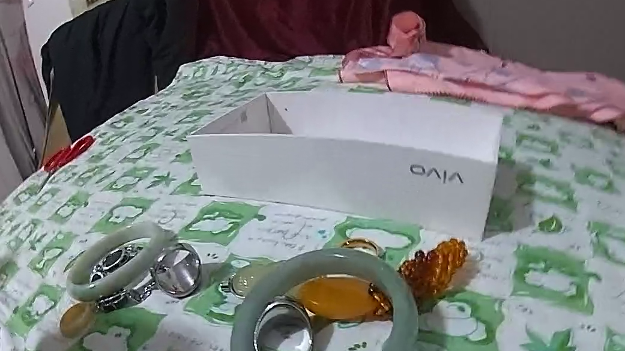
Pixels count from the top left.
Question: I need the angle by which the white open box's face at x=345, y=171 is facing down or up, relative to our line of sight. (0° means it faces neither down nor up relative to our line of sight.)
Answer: 27° down

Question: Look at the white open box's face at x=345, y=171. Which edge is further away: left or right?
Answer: the left edge

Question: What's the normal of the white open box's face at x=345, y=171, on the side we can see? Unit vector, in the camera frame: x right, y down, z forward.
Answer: x=-0.44, y=0.44, z=-0.78

